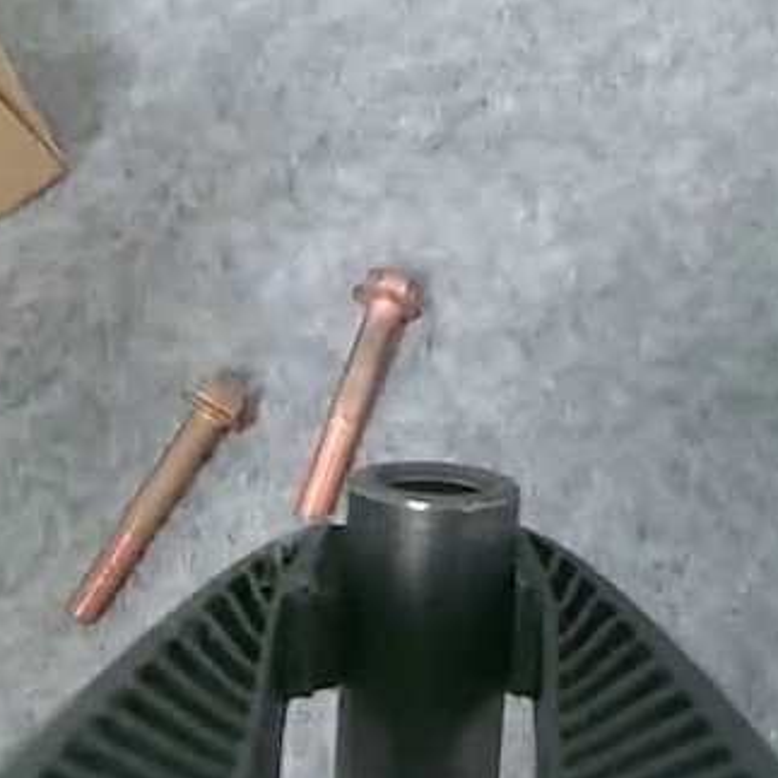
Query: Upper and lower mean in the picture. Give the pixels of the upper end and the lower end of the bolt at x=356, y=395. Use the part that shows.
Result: x=400, y=273 and x=310, y=519
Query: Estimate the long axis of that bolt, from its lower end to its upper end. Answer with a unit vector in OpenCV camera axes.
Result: x=0.33, y=-0.92, z=0.21
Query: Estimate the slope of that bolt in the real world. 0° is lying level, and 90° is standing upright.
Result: 4°.
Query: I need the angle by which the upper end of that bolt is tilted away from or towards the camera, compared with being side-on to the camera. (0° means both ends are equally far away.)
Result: Away from the camera by 11°.
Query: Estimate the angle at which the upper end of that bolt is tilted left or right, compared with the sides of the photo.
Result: Right by 20°.
